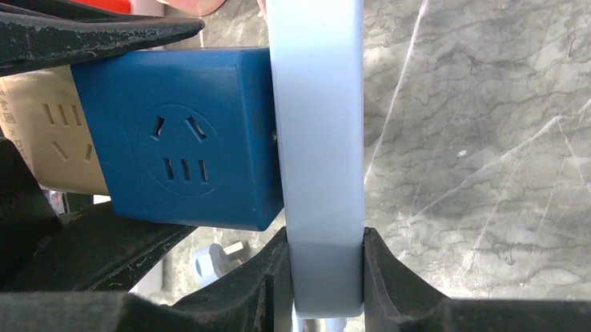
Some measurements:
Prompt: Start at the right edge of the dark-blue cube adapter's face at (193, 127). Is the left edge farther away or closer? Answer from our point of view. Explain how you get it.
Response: Normal (right, down, forward): [-0.29, 0.30, -0.91]
Result: farther away

